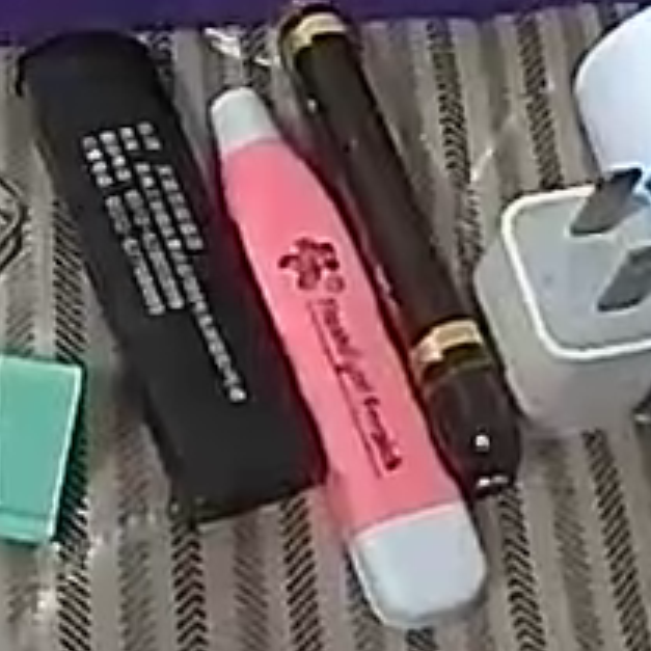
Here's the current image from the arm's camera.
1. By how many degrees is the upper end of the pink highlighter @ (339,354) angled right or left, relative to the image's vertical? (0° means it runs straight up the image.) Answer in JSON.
{"direction": "left", "degrees": 21}
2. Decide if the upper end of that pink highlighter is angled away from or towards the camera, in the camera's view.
Away
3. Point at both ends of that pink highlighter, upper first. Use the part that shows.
(236,86) and (440,622)
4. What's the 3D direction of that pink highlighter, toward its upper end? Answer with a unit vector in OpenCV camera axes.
[-0.33, -0.86, 0.39]
